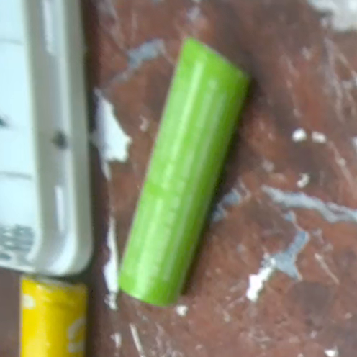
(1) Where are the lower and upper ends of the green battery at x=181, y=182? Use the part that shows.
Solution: x=144, y=301 and x=220, y=55
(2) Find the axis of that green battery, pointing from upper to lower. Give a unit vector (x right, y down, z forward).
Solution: [-0.36, 0.91, 0.20]
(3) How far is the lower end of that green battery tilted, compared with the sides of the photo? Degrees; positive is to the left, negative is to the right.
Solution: 17
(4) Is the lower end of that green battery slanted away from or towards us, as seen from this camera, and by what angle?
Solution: 12 degrees away from us.
